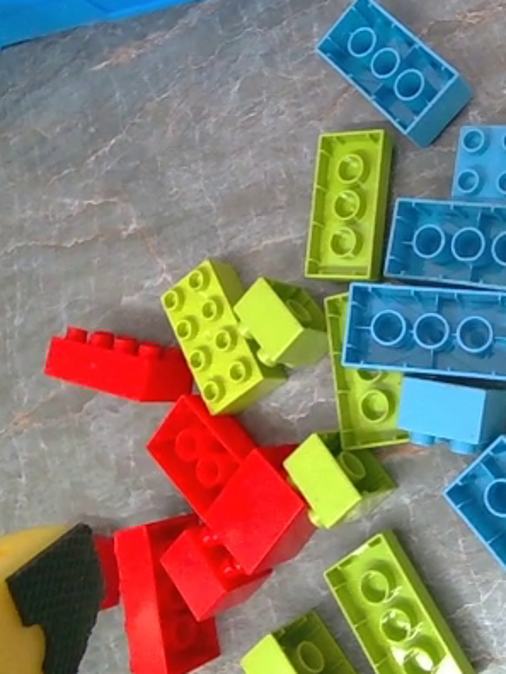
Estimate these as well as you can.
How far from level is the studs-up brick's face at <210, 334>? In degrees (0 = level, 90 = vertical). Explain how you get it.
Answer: Normal (right, down, forward): (-0.59, -0.11, -0.80)
Up: (-0.60, -0.09, -0.80)
Result: 1 degree
